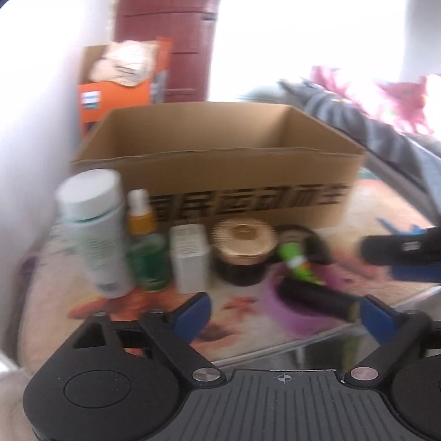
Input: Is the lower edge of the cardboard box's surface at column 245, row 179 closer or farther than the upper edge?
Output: farther
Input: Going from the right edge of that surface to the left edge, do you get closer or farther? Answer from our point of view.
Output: closer
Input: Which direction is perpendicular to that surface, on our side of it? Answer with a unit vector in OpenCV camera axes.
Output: [0.21, 0.61, -0.76]
